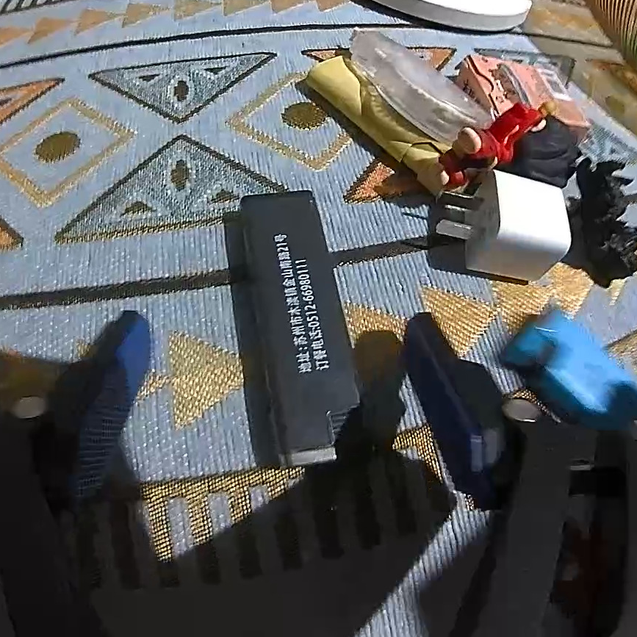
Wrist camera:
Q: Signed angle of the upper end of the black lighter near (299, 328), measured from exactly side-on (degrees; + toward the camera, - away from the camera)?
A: -19
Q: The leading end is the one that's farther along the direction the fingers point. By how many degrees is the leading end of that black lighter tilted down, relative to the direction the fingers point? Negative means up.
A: -41
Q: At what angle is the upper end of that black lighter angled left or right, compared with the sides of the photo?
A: left by 8°
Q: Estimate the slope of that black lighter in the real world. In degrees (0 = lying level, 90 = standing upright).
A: 1°
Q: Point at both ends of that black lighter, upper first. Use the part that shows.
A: (281, 191) and (317, 464)
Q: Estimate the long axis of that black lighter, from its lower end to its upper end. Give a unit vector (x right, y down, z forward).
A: (-0.15, -0.94, 0.31)
